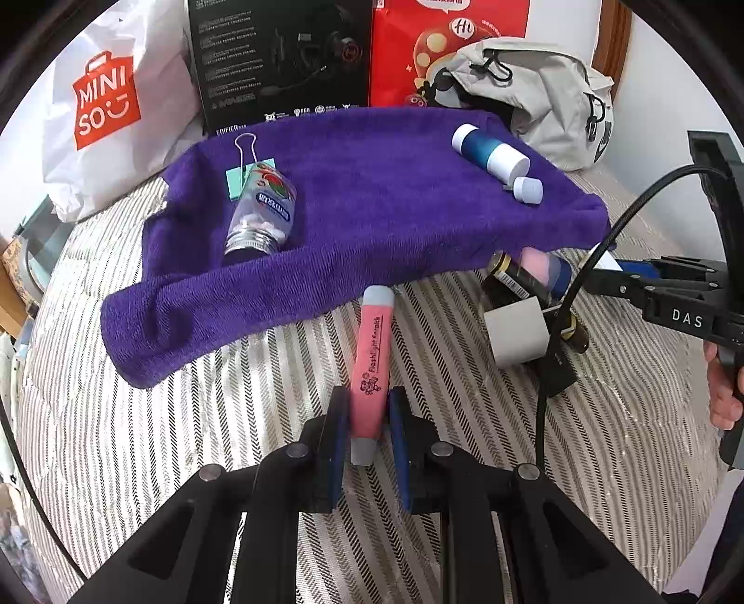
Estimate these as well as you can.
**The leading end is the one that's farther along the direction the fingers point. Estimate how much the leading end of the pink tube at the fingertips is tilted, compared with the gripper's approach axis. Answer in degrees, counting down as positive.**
-44

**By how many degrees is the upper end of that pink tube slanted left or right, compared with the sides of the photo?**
Right by 6 degrees

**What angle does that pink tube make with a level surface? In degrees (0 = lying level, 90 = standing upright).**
1 degree

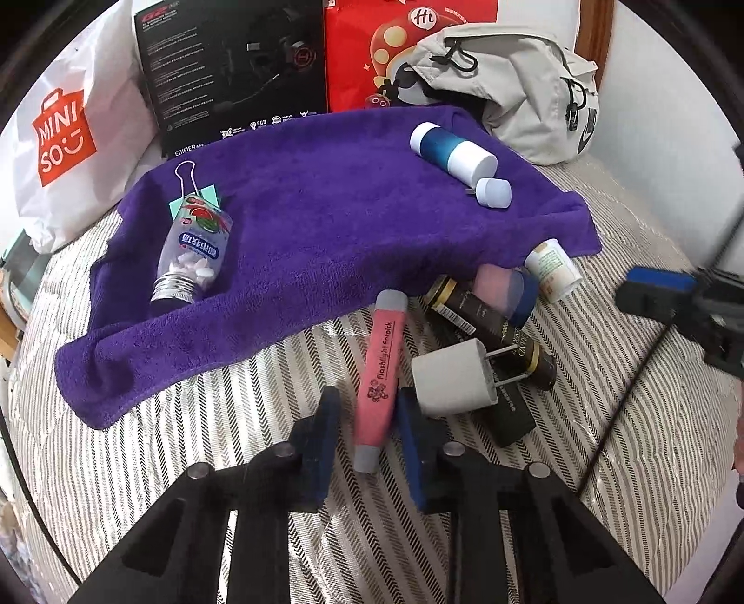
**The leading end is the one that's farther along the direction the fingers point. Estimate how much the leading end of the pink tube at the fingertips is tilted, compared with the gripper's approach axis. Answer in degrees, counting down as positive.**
-50

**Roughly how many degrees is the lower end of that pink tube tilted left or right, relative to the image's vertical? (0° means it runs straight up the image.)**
Left by 10 degrees

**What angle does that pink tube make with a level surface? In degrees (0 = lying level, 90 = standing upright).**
6 degrees

